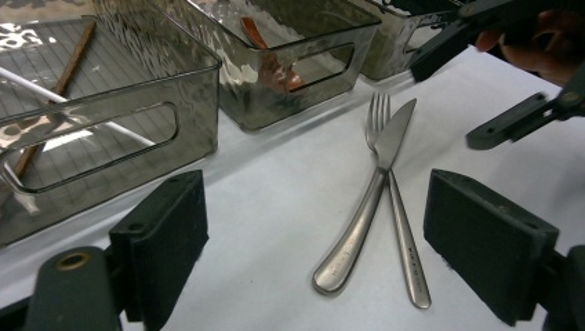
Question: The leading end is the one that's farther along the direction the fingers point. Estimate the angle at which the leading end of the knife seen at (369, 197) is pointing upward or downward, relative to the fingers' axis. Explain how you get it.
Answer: Ends: upper (407, 97); lower (329, 297)
Axis, lower to upper (right, down, forward): x=0.44, y=-0.64, z=0.63
Fingers: x=0.00, y=-0.30, z=0.95
Result: Up by 28°

